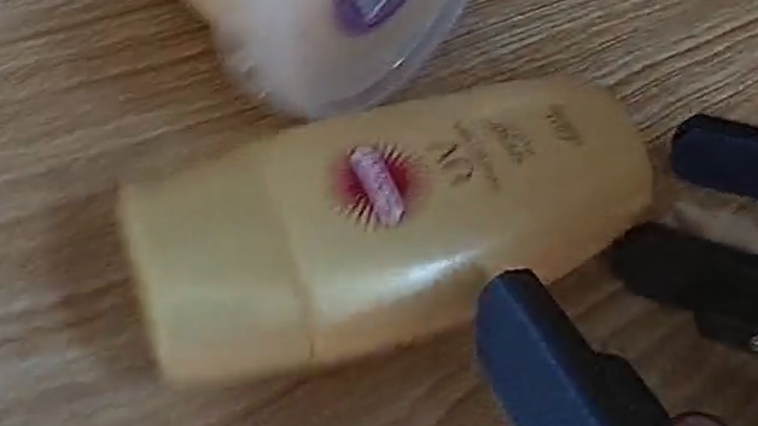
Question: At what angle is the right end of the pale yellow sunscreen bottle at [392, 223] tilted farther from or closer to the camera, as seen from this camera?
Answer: 25° farther.

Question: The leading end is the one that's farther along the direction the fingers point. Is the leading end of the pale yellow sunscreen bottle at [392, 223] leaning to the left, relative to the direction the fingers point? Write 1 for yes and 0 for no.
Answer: 0

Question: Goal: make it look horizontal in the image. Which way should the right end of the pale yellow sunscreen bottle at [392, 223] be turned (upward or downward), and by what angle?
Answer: Turn it 20° down.

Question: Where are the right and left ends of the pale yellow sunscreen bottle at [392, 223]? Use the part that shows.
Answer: [636, 123] and [140, 307]

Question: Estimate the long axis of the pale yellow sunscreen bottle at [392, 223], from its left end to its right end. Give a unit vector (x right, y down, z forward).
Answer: x=0.88, y=-0.31, z=0.37

